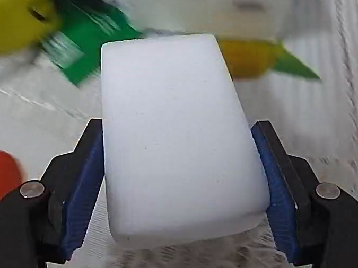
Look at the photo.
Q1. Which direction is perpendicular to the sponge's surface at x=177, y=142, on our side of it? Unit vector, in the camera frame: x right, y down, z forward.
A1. x=-0.04, y=-0.50, z=-0.87

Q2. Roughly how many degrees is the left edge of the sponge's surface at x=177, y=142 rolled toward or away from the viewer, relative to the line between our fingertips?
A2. 2° away from the viewer

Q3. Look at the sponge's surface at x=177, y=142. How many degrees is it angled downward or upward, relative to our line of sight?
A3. 28° upward

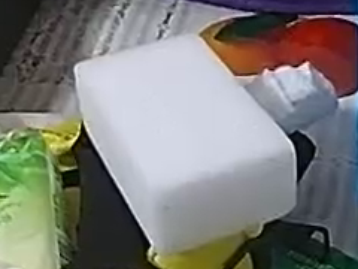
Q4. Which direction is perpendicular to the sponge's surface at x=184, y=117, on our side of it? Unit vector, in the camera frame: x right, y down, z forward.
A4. x=-0.13, y=-0.72, z=-0.68

